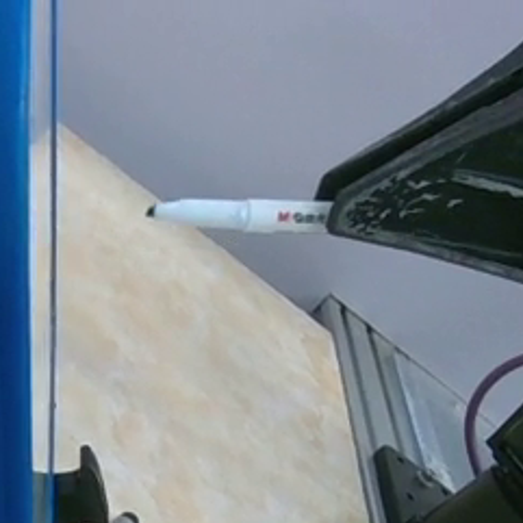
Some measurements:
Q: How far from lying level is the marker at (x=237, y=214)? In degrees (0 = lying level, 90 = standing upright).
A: 32°
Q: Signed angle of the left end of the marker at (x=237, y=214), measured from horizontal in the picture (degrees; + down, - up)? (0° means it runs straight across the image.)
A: -2
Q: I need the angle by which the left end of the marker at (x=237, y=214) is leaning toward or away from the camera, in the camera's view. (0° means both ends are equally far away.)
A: 11° toward the camera
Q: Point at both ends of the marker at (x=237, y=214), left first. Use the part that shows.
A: (x=148, y=211) and (x=329, y=218)
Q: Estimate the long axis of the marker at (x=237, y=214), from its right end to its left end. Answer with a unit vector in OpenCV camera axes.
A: [-0.97, -0.07, -0.22]
